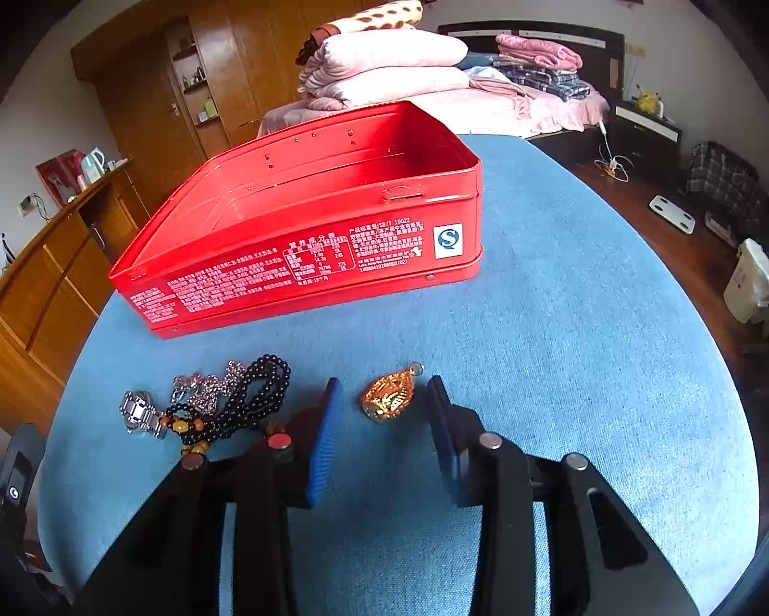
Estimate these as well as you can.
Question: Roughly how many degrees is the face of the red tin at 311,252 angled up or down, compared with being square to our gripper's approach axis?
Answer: 34 degrees down

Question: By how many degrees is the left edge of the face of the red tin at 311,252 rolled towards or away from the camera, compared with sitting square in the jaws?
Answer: 5 degrees towards the camera

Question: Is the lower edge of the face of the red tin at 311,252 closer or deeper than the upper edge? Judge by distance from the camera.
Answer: deeper

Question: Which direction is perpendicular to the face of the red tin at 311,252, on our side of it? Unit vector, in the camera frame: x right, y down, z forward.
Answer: x=0.09, y=0.73, z=-0.68

